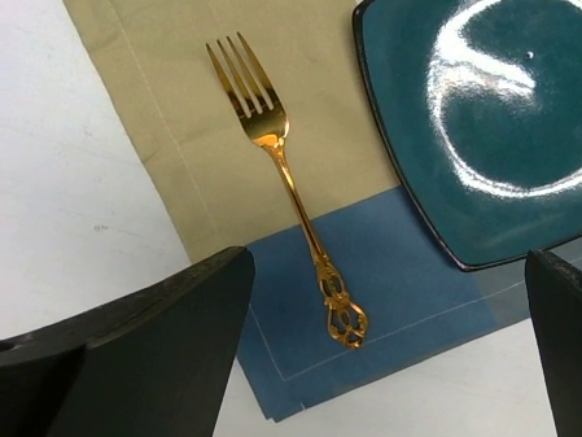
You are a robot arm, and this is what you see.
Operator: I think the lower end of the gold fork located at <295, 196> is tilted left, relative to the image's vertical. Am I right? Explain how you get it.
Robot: Ends: lower <357, 348>; upper <230, 35>
Result: no
